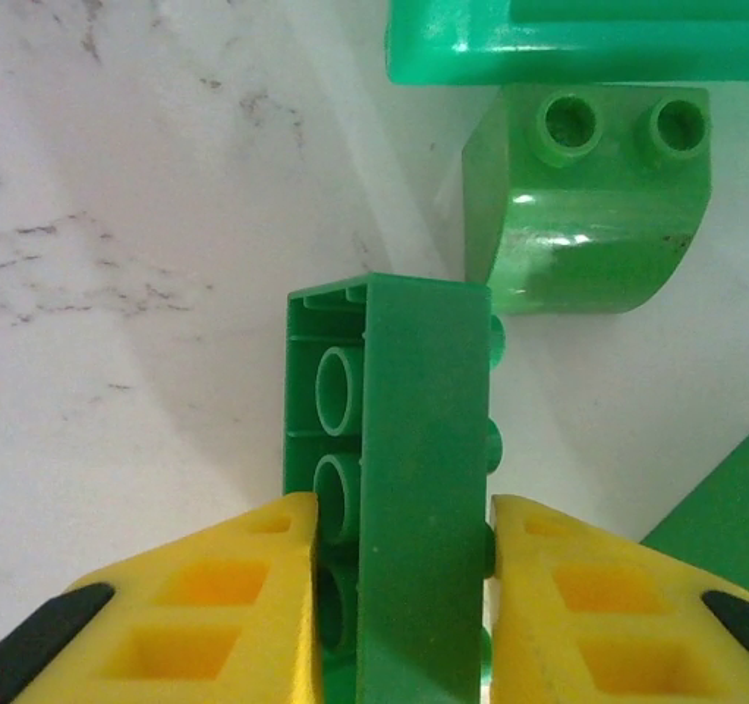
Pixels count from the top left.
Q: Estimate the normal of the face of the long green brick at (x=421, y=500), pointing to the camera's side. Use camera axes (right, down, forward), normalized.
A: x=0.26, y=-0.01, z=-0.97
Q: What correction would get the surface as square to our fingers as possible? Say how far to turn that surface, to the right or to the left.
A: Turn it to the left by 21 degrees.
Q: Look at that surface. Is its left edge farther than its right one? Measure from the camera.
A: No.
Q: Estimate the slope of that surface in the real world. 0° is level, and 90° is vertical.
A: 11 degrees.
